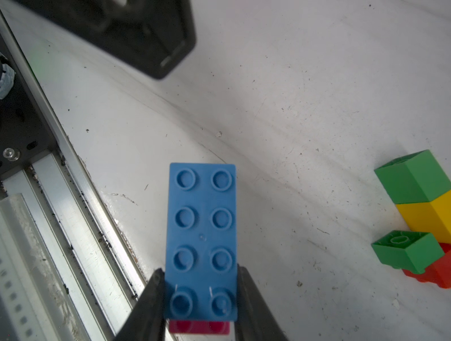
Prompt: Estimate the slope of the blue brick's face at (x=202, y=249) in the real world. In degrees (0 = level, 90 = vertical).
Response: 4°

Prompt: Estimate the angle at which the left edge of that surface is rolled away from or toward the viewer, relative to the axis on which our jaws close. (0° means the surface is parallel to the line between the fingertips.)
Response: Toward the viewer by 1°

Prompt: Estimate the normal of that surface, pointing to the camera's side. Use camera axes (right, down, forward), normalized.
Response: (0.14, -0.20, -0.97)

